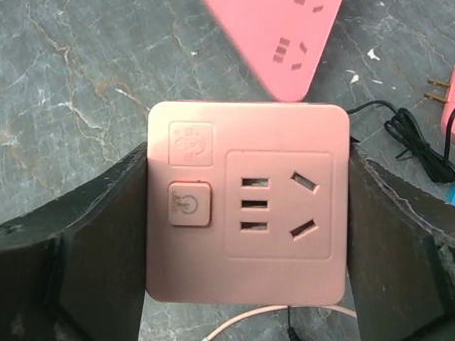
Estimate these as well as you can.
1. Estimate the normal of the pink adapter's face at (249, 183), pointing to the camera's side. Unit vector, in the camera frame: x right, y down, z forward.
[-0.07, 0.06, -1.00]
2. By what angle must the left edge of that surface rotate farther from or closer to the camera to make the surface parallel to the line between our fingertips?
Turn it 1° closer to the camera
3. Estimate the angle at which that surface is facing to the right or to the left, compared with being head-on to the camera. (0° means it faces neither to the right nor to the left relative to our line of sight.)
1° to the left
